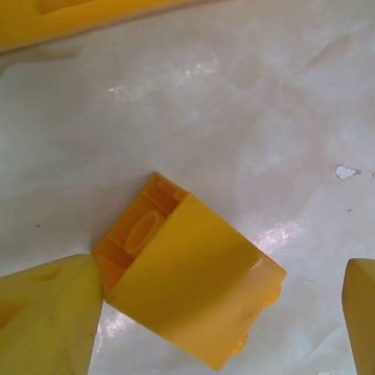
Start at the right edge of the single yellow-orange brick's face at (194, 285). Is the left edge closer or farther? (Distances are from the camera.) Closer.
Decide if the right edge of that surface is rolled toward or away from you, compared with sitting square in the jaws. Away.
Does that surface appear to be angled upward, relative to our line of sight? No.
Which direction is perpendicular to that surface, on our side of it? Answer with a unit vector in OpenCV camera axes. [0.29, 0.19, -0.94]
